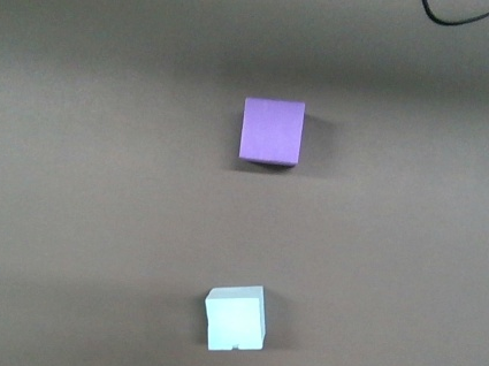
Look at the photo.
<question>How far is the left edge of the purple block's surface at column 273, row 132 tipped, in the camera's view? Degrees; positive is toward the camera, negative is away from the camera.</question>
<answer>-4</answer>
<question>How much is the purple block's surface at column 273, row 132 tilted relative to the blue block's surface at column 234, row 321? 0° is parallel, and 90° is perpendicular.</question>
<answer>4°</answer>
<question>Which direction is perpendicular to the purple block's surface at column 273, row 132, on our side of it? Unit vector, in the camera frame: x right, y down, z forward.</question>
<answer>(-0.12, 0.03, -0.99)</answer>
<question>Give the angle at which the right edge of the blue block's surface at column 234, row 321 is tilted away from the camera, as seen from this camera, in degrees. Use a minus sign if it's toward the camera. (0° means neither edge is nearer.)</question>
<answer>-4</answer>
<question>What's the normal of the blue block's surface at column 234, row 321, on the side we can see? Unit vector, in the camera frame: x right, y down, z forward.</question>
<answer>(-0.05, 0.04, -1.00)</answer>
